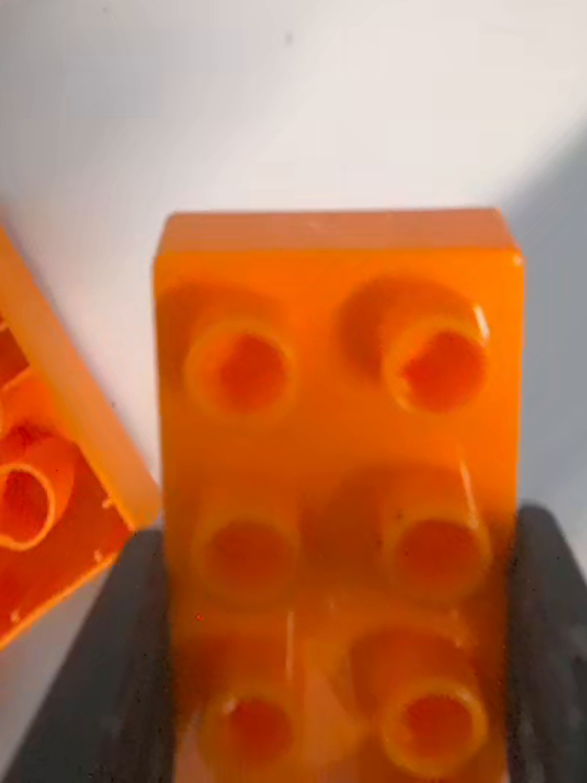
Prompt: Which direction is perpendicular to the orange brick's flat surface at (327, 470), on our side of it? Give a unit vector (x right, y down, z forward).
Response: (-0.07, 0.42, -0.91)

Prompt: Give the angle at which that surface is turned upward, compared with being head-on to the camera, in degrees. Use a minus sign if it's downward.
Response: -28

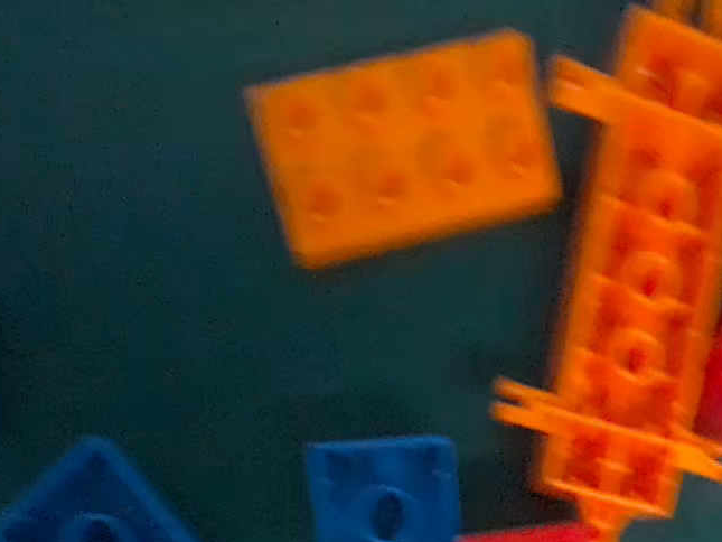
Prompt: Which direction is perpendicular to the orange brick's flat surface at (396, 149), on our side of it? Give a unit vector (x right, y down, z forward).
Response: (0.03, -0.30, -0.95)

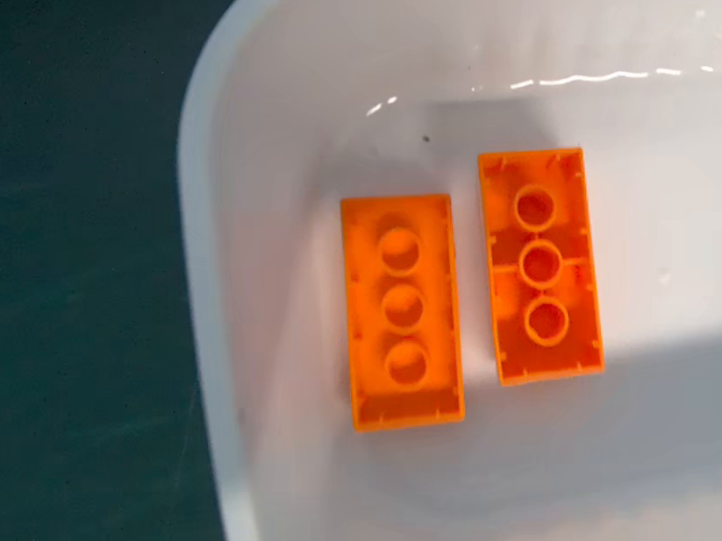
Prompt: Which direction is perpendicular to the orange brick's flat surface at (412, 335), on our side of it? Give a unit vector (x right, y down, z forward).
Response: (-0.15, 0.01, -0.99)

